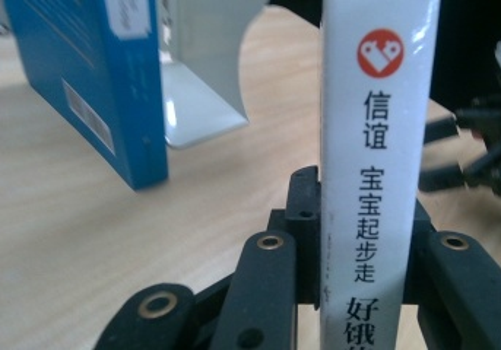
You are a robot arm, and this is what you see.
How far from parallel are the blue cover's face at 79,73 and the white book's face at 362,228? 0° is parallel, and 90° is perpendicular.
38°
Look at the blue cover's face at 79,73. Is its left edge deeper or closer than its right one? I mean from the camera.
deeper
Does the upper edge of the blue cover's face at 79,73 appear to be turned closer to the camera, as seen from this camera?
yes
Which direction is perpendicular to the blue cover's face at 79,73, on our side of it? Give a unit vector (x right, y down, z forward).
x=-0.73, y=0.42, z=-0.54
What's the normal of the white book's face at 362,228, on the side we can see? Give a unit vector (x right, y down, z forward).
x=-0.23, y=0.30, z=-0.93
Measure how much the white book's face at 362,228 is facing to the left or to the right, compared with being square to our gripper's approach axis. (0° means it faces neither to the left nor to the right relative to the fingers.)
3° left
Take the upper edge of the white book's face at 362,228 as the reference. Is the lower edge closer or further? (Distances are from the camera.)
further
